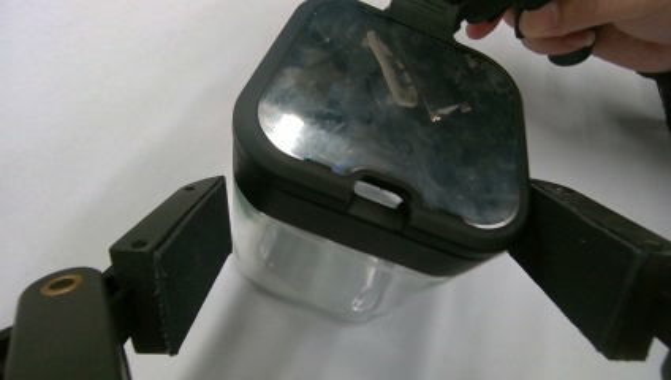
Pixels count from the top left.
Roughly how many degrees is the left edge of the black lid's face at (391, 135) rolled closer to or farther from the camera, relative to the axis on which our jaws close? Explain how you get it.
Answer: Normal (right, down, forward): [0.21, -0.48, -0.85]
Line between the fingertips: [1.00, 0.00, 0.00]
Result: closer by 12°
